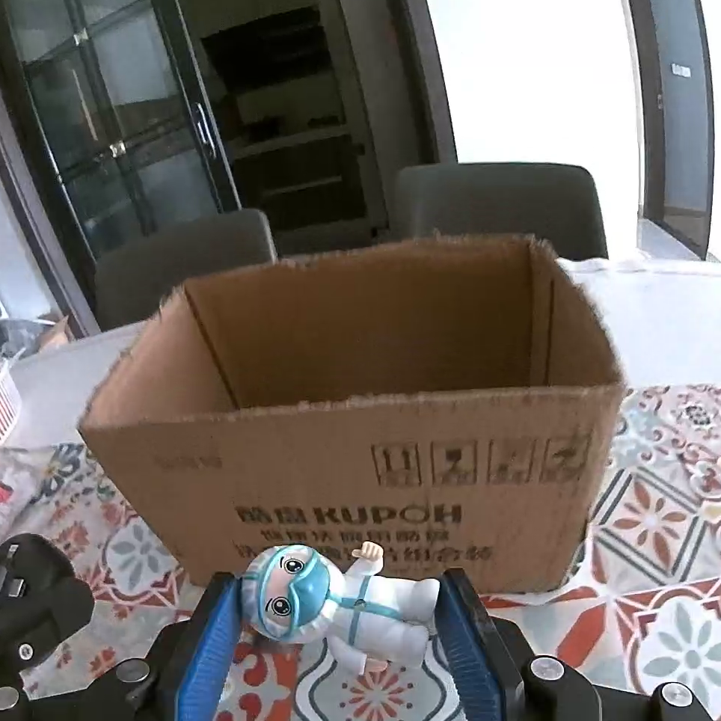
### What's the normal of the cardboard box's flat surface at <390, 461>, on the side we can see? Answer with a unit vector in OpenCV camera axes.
(-0.10, 0.59, -0.80)

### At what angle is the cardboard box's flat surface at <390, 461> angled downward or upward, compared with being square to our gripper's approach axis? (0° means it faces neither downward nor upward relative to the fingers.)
34 deg down.

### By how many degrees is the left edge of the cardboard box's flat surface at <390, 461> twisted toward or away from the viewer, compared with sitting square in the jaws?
8 deg away.

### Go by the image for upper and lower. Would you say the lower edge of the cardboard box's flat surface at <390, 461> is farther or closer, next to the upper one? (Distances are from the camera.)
Farther.

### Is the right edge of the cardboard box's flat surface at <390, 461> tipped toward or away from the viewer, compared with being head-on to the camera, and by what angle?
5 deg toward.

